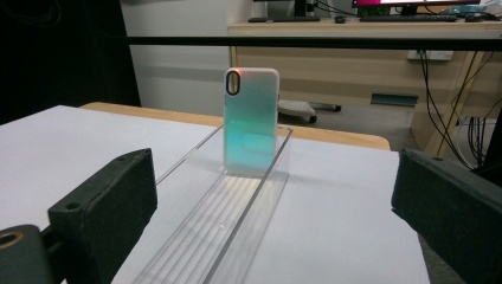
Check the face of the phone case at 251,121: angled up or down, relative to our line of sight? Down.
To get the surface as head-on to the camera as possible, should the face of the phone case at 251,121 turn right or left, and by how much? Turn it right by 15°.
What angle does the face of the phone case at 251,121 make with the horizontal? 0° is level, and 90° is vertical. 77°.
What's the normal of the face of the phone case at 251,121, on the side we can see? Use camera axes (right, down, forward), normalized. (-0.25, 0.25, -0.93)
